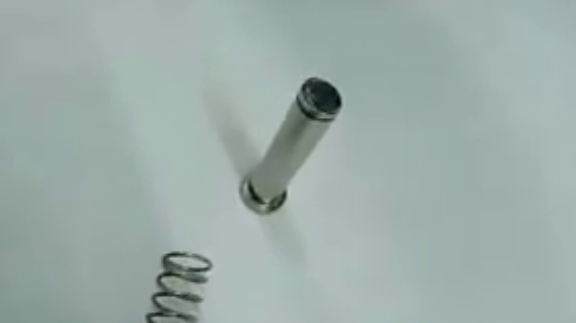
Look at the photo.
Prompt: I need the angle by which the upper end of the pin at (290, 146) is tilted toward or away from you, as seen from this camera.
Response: toward me by 55°

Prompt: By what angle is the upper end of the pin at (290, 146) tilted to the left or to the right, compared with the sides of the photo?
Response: to the right by 32°

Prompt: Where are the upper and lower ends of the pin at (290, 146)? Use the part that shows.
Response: (329, 82) and (249, 208)

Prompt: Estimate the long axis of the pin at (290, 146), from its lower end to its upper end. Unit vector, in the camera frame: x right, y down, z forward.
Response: (0.33, -0.48, -0.82)

